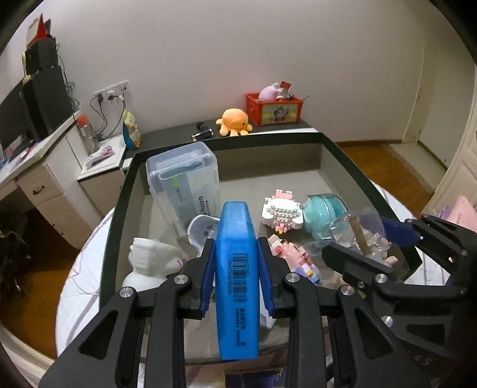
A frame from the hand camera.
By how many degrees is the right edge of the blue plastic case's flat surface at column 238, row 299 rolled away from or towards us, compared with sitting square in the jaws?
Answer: away by 2 degrees
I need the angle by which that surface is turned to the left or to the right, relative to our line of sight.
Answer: right by 5 degrees
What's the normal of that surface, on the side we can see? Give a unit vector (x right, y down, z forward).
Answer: [0.08, -0.49, -0.87]
